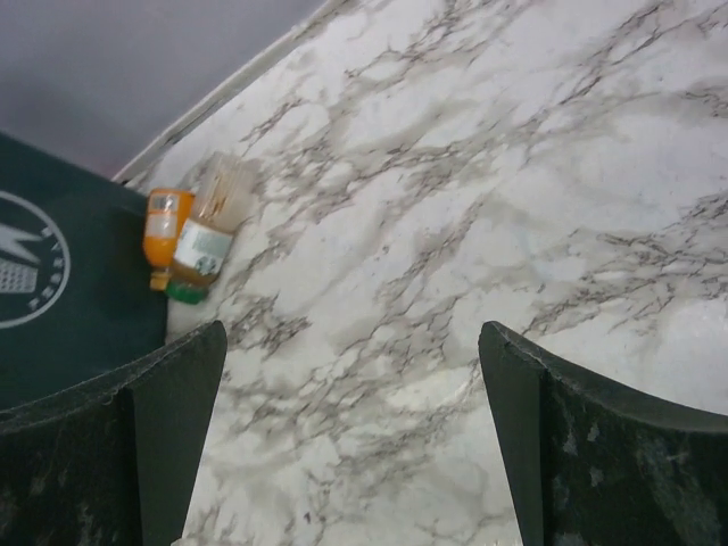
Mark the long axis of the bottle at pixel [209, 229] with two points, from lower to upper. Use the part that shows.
[181, 301] and [238, 158]
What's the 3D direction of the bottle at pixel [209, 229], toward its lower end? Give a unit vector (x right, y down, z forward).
(-0.39, 0.92, 0.07)
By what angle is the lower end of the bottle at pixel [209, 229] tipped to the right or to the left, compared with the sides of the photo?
22 deg left
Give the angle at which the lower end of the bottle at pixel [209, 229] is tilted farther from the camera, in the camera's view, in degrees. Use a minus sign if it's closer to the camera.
7
